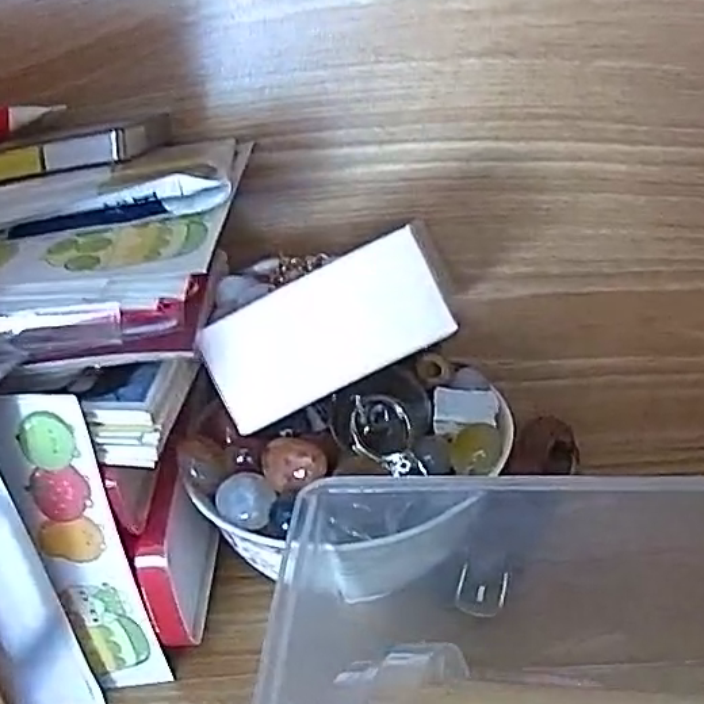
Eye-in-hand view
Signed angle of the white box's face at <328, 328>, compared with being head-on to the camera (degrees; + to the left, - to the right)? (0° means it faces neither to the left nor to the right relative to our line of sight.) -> 7
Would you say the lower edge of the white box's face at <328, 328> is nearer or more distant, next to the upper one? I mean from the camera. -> more distant
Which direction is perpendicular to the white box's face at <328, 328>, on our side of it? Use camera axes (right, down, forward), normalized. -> [-0.09, 0.26, -0.96]
